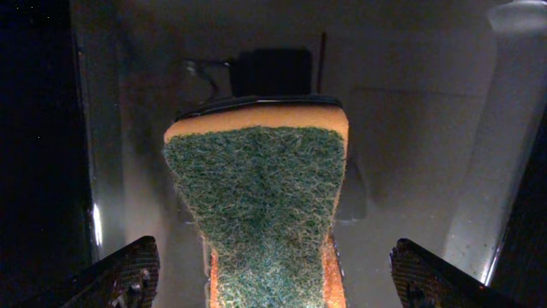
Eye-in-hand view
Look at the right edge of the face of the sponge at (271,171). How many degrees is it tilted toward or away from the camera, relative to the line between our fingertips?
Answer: toward by 3°
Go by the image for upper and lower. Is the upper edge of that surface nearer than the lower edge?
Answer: yes
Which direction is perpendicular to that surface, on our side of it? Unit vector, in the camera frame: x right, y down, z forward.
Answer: x=-0.06, y=0.35, z=-0.93
